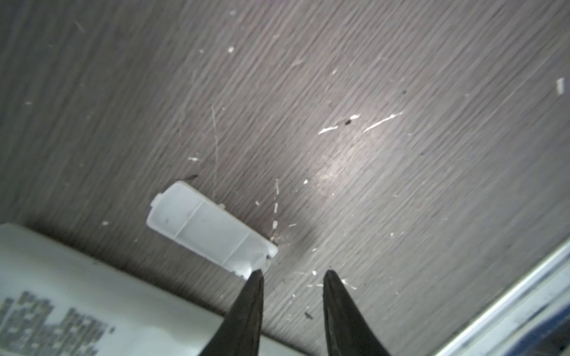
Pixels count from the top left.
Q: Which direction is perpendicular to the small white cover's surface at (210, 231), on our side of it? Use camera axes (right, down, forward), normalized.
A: (0.09, 0.36, -0.93)
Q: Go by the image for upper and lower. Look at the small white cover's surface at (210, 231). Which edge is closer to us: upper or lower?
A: the upper edge
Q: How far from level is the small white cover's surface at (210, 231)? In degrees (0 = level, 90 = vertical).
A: 2 degrees
